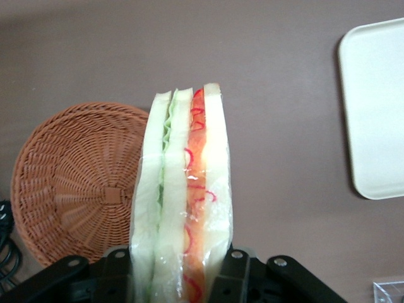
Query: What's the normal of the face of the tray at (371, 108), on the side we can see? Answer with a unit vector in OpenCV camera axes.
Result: [-0.04, 0.08, -1.00]
